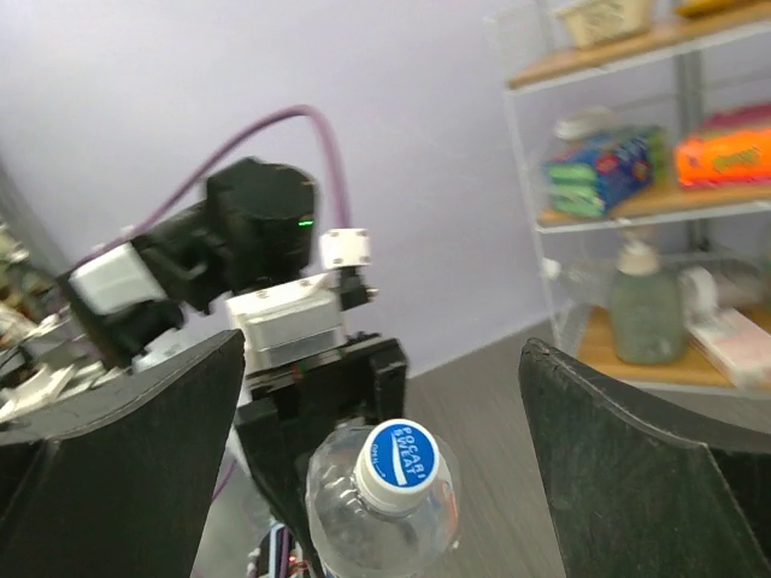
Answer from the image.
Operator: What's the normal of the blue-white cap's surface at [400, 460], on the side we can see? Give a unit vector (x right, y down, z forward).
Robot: [0.08, -0.61, -0.79]
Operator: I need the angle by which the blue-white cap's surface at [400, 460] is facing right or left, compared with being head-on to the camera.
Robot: 6° right
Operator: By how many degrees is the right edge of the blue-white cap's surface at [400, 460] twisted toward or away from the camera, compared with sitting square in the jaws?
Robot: 4° away
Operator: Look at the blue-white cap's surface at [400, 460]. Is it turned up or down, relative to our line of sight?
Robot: up
